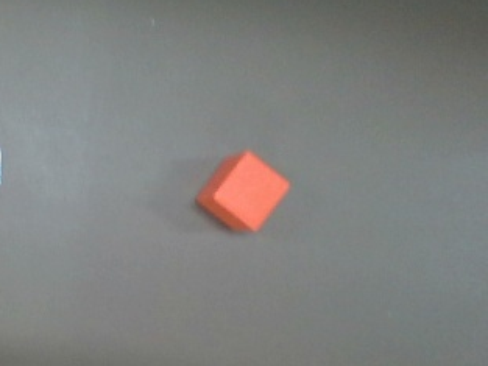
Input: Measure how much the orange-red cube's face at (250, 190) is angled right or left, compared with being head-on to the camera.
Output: 23° right
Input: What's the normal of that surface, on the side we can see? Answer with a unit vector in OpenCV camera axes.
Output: (0.39, -0.04, -0.92)
